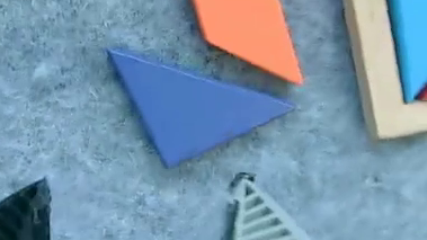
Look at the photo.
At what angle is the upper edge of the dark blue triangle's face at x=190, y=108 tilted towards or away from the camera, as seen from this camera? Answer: 6° towards
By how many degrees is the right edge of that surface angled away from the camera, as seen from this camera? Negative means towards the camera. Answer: 7
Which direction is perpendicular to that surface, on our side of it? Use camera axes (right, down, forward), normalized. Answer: x=0.16, y=0.13, z=-0.98
